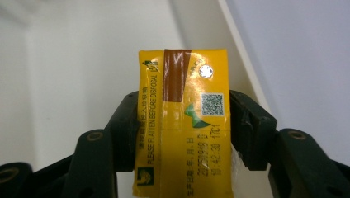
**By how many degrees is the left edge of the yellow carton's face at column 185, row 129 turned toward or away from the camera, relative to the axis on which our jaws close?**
away from the camera by 3 degrees

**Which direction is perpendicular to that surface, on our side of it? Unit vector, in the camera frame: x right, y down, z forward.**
x=-0.04, y=-0.21, z=-0.98

